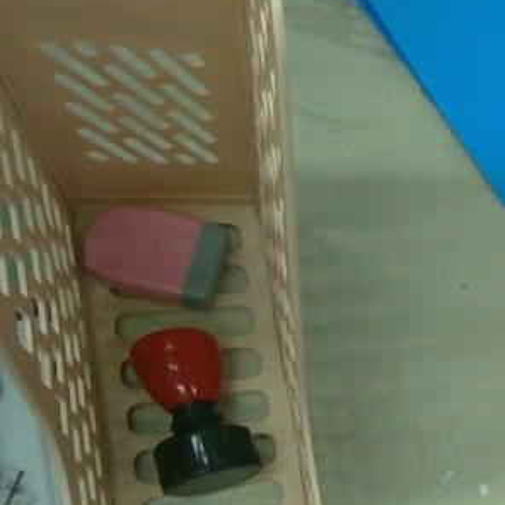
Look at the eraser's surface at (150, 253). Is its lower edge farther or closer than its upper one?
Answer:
closer
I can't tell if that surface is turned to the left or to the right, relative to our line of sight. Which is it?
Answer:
left
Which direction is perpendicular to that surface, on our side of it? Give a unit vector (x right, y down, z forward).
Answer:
(-0.07, -0.36, -0.93)
